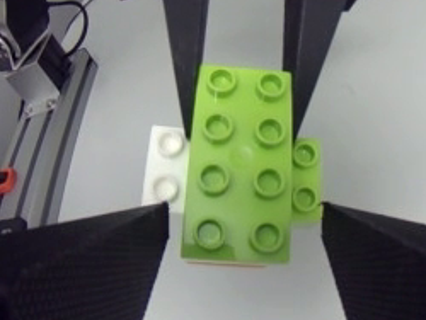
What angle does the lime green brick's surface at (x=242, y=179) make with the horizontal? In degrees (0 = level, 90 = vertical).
29 deg
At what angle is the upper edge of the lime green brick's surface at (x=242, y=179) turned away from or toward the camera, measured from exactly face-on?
14 deg away
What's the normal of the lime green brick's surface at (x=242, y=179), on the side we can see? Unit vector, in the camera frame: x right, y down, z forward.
x=0.02, y=-0.29, z=-0.96
